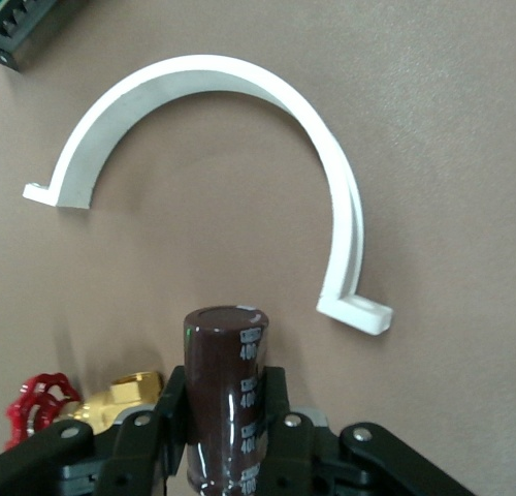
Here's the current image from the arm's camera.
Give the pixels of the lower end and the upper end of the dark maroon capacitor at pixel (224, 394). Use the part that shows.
(224, 495) and (224, 306)

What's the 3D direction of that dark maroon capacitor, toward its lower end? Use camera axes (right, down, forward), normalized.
(0.00, 1.00, 0.04)

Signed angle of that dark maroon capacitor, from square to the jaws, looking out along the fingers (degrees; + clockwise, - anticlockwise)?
1

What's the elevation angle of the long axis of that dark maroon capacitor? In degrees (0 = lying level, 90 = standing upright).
2 degrees.

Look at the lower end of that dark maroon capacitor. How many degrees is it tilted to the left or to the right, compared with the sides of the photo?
0 degrees.

